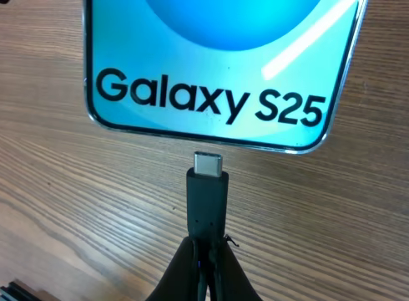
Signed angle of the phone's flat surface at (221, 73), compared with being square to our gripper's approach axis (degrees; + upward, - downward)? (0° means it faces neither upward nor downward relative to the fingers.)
5
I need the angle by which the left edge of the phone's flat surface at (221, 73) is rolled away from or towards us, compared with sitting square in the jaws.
Away by 2°.
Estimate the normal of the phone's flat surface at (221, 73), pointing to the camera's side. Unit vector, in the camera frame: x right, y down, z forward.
(-0.04, 0.33, -0.94)
